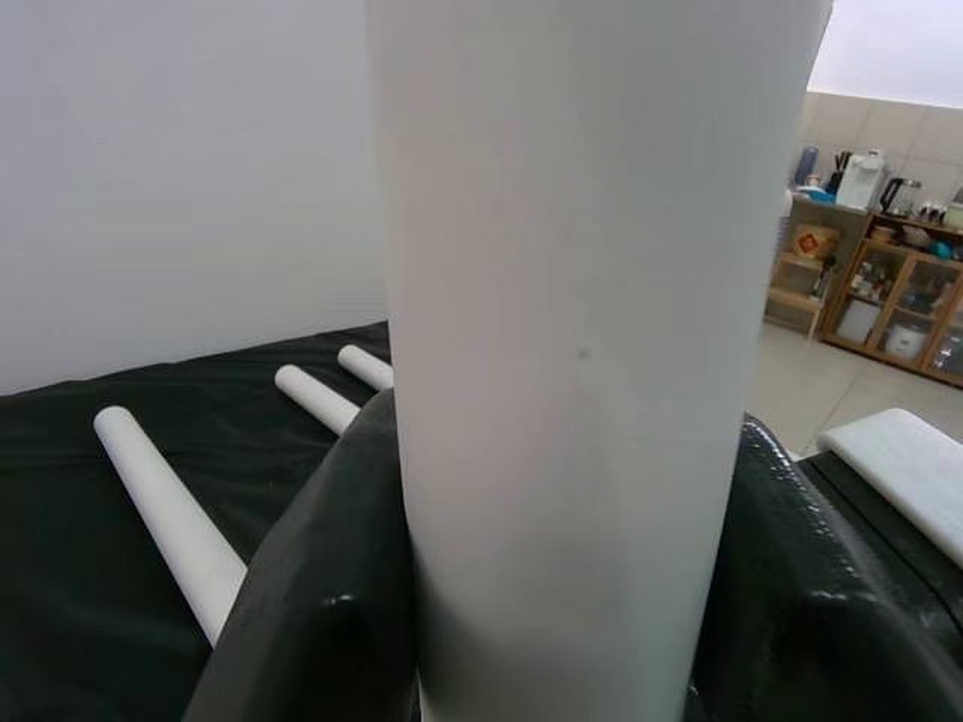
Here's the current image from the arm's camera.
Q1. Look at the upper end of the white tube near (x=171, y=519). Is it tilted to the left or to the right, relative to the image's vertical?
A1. Left

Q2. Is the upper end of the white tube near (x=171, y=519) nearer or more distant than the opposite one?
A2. More distant

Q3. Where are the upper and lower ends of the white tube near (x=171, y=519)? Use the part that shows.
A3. (x=108, y=407) and (x=234, y=631)

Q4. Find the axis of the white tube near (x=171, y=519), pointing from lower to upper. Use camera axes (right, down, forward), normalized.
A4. [-0.64, -0.37, 0.67]

